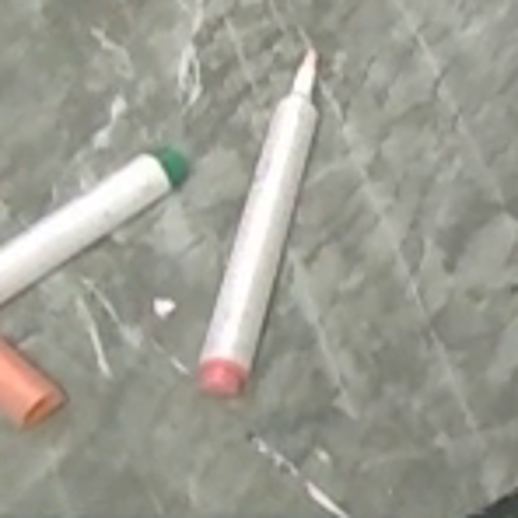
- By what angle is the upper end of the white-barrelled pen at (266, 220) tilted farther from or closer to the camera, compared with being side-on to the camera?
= Farther by 28°
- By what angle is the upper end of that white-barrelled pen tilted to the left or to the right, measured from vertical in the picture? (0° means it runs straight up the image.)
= Right by 16°
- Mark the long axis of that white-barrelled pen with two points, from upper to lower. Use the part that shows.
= (313, 50) and (217, 395)
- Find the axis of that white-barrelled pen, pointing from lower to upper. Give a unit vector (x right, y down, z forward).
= [0.21, -0.88, 0.43]
